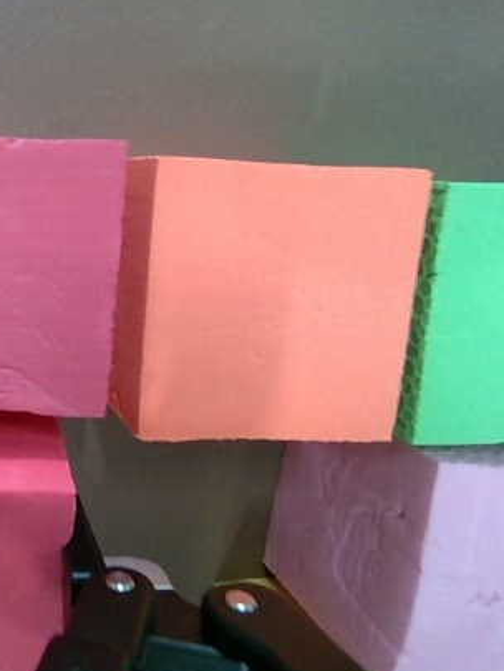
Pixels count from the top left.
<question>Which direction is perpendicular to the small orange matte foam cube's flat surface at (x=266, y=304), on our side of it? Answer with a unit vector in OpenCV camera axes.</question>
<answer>[0.42, 0.21, -0.88]</answer>
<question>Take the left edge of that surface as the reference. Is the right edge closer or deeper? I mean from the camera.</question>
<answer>deeper</answer>
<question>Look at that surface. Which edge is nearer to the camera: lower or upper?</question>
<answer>upper</answer>
